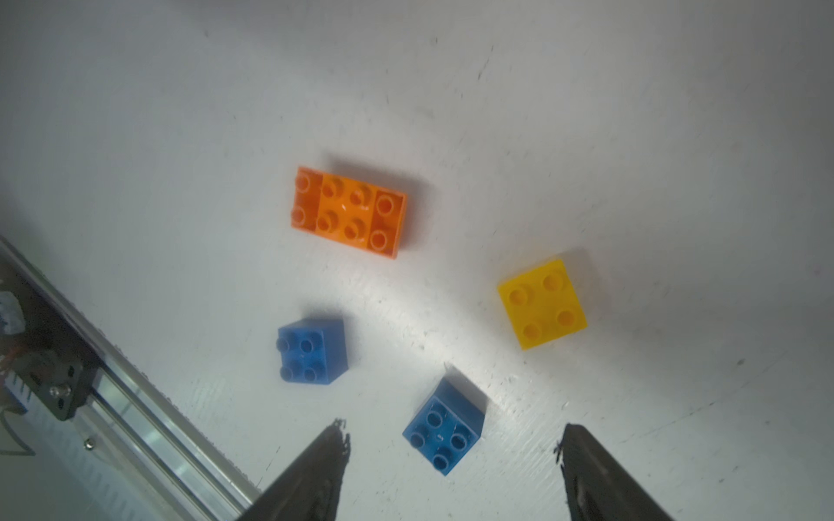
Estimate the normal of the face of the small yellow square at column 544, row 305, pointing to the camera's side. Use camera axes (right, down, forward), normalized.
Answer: x=-0.16, y=0.01, z=-0.99
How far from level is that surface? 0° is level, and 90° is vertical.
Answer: 11°
